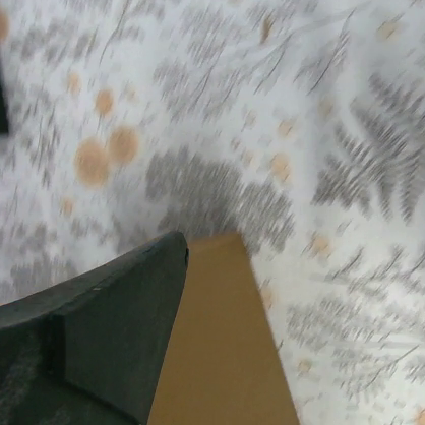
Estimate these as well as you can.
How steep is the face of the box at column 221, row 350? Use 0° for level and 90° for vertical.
84°
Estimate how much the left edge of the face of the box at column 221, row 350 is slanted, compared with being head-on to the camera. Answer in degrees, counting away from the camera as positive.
-45
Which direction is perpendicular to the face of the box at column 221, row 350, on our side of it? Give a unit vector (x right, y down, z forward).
(0.69, -0.21, -0.69)
